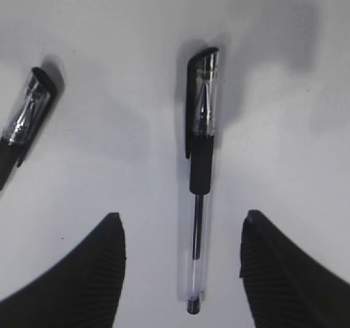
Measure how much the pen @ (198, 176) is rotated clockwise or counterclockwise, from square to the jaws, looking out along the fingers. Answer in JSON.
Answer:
{"direction": "CCW", "degrees": 1}
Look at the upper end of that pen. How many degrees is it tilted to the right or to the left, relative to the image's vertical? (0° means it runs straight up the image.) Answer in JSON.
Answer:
{"direction": "none", "degrees": 0}
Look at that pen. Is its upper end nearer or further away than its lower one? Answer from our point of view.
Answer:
Nearer.
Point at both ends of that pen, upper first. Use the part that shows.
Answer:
(200, 47) and (197, 314)
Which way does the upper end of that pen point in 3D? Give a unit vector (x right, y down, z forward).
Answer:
x=-0.03, y=-0.86, z=-0.50
